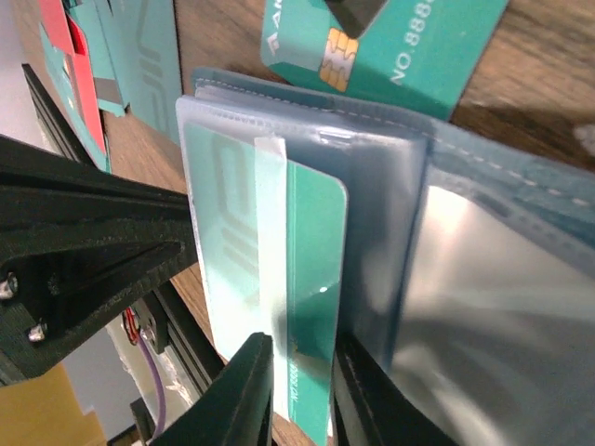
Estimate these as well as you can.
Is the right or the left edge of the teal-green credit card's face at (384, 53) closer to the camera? the right edge
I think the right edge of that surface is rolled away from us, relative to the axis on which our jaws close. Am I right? no
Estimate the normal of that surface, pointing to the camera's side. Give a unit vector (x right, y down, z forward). x=-0.75, y=0.35, z=-0.57
